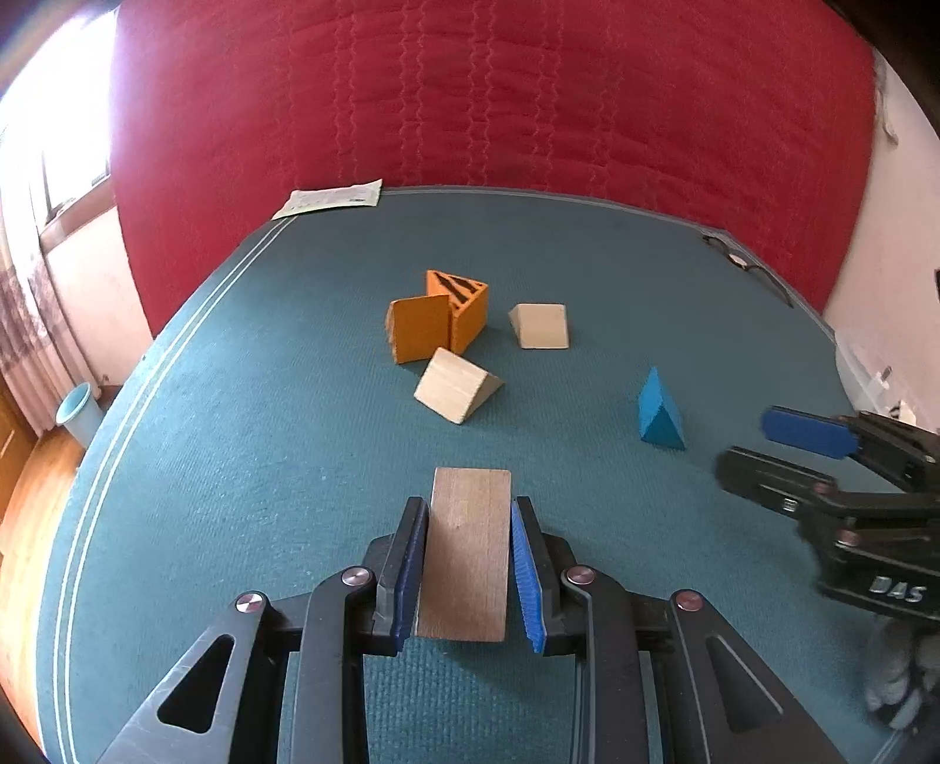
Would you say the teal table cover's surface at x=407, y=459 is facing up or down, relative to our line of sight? Up.
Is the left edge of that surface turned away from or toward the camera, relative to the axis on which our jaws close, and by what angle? Toward by 2 degrees.
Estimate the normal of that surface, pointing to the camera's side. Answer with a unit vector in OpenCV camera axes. [0.04, -0.72, -0.69]
